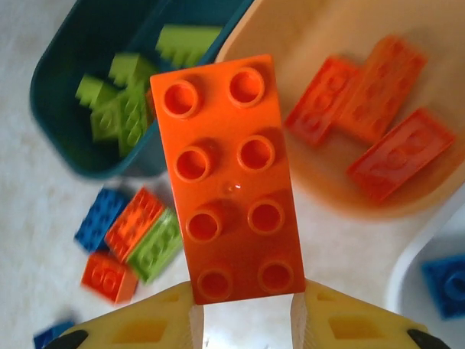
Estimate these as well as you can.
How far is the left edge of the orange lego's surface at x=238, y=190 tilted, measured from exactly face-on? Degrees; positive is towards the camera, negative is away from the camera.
-1
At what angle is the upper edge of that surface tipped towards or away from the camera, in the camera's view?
8° towards
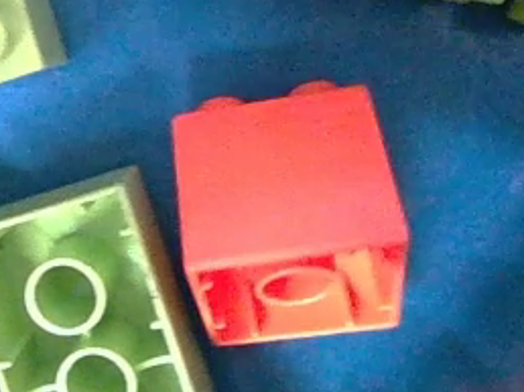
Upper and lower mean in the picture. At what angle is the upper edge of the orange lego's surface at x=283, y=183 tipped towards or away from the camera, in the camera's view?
27° away
